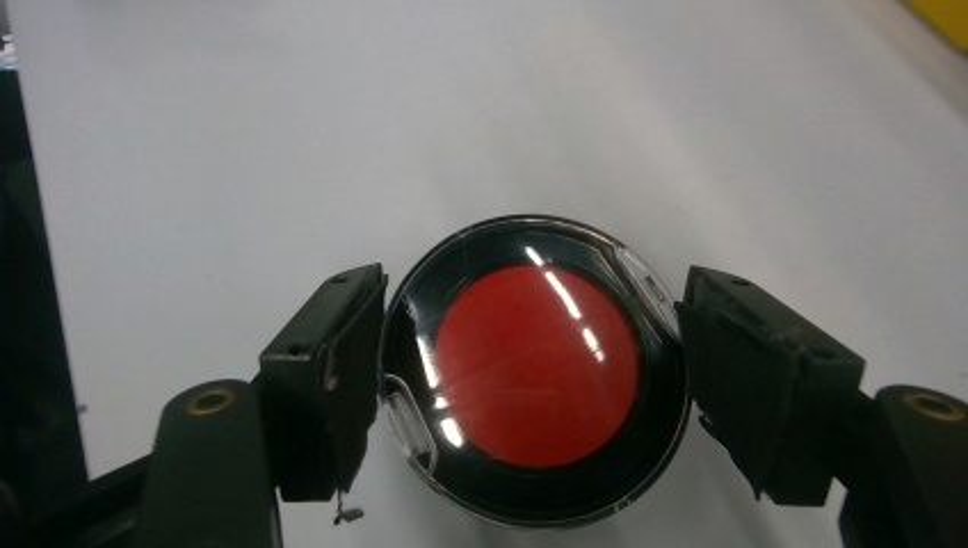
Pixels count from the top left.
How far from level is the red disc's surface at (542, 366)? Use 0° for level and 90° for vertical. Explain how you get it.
Normal (right, down, forward): x=0.01, y=-0.36, z=-0.93
Up: x=0.02, y=-0.39, z=-0.92
Result: 2 deg
